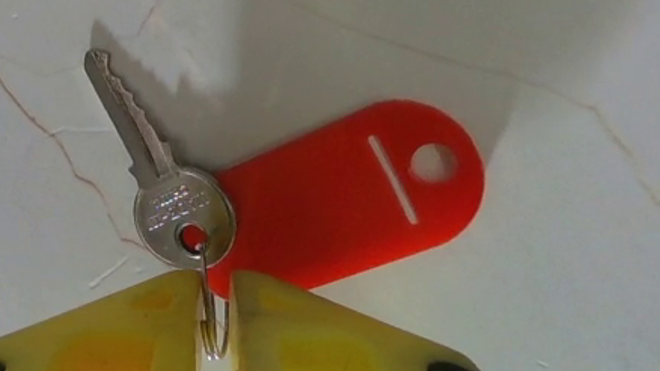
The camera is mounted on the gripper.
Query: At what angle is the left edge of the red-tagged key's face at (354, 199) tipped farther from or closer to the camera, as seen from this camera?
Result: Farther by 5 degrees.
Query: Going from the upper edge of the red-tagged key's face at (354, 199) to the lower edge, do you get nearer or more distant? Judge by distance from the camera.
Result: More distant.
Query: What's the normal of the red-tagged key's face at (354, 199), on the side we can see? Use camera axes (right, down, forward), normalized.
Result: x=-0.12, y=0.37, z=-0.92
